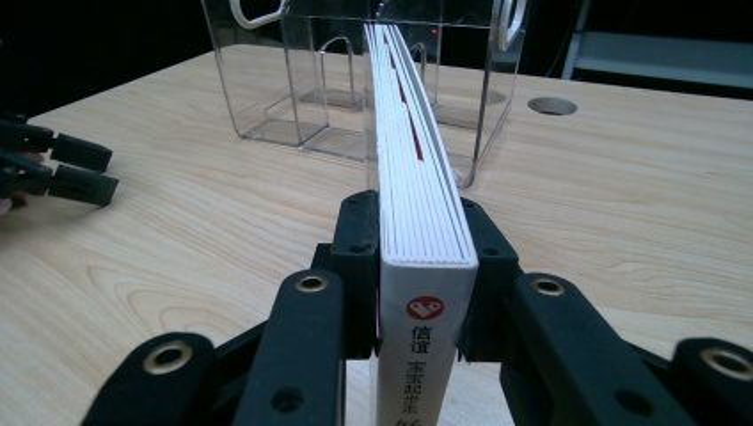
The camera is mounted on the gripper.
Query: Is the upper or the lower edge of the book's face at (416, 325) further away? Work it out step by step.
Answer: Normal (right, down, forward): (0.03, 0.53, -0.85)
Result: the lower edge
